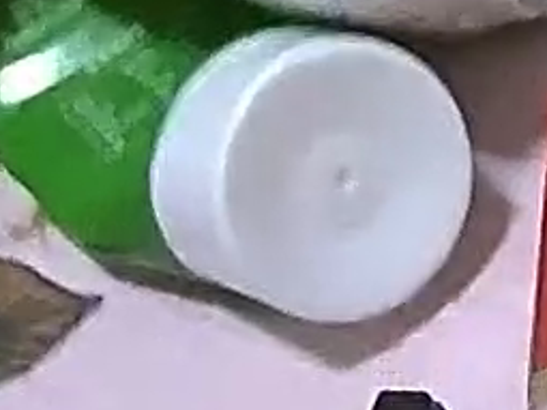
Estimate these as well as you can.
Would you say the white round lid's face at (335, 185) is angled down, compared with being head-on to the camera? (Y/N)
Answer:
Y
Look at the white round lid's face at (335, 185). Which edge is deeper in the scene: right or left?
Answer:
Right.
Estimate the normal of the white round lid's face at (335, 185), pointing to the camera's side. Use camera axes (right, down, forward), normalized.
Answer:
(0.25, 0.25, -0.94)
